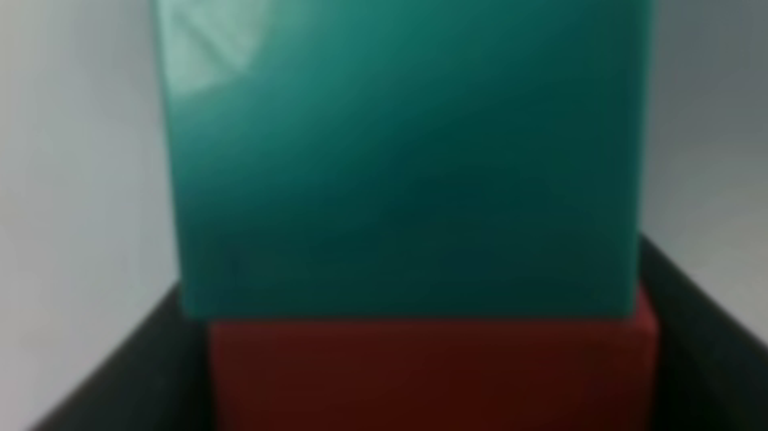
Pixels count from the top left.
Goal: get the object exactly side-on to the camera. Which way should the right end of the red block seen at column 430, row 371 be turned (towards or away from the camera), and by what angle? 0 deg
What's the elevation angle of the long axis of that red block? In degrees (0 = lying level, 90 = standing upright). 4 deg
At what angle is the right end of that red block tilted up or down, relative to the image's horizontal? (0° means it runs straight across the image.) 0 deg
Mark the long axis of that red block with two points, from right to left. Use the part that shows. column 660, row 371 and column 207, row 372
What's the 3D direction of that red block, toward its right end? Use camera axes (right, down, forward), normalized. [1.00, -0.01, -0.04]
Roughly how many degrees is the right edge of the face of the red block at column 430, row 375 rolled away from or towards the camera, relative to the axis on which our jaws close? 2 deg towards the camera
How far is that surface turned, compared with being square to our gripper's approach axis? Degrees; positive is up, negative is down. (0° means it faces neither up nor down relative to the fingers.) 3
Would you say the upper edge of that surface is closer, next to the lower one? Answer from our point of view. yes
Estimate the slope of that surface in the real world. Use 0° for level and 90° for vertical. 4 deg
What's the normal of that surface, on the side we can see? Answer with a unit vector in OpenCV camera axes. [-0.03, 0.49, -0.87]
